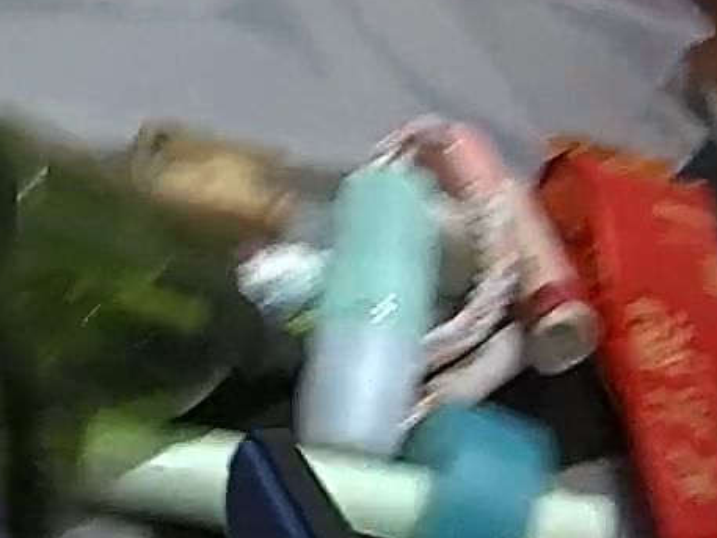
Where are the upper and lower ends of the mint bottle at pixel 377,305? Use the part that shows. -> 398,154 and 348,456
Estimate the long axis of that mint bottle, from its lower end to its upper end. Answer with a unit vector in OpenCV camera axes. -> (0.14, -0.79, 0.60)
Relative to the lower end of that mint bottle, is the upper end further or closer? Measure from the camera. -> further
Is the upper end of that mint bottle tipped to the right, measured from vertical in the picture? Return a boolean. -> true
